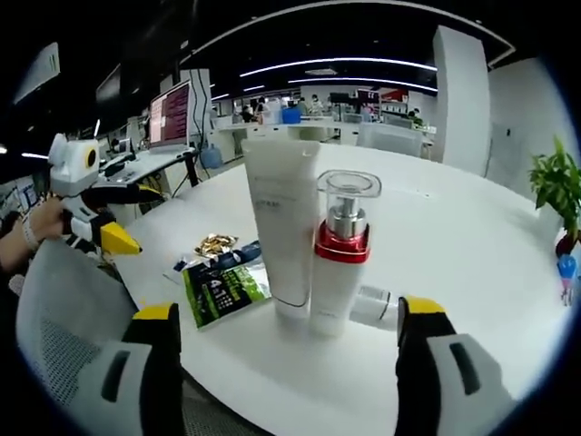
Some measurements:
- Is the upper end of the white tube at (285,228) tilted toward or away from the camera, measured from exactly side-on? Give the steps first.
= Ends: upper (280,137); lower (291,318)
Axis, lower to upper (right, down, forward): (-0.04, -0.89, -0.45)
Result: toward the camera
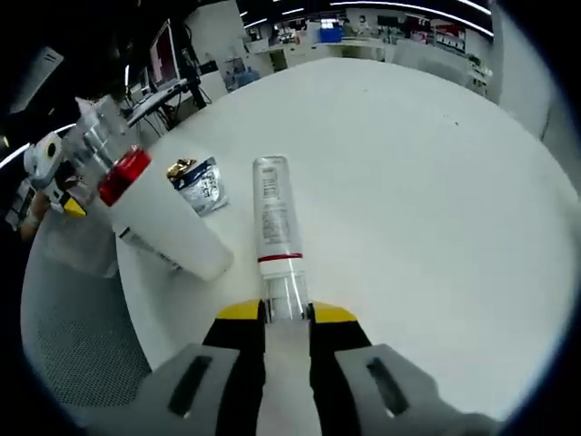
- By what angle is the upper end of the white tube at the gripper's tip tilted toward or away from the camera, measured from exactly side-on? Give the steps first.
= Ends: upper (269,156); lower (290,321)
Axis, lower to upper (right, down, forward): (-0.14, -0.91, 0.39)
Result: away from the camera by 21 degrees
